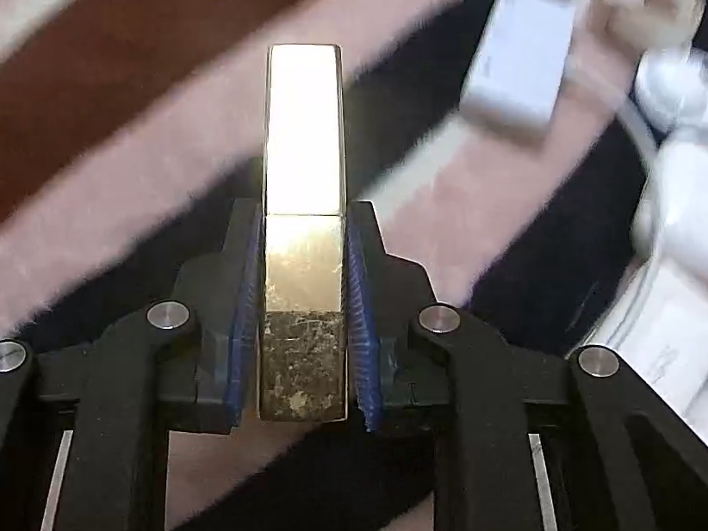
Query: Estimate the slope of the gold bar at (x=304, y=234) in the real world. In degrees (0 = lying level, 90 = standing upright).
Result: 6°
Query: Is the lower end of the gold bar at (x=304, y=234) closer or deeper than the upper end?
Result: closer
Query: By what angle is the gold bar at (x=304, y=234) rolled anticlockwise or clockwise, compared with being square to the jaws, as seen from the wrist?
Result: anticlockwise by 1°
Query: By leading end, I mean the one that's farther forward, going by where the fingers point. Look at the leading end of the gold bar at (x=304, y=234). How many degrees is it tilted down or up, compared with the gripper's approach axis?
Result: up by 47°
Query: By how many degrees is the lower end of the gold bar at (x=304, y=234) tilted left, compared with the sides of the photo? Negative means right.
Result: -1
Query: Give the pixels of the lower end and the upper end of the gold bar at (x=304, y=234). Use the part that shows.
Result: (x=306, y=421) and (x=301, y=45)
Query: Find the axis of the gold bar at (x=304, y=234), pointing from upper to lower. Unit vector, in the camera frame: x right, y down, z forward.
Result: [0.04, 0.99, -0.15]
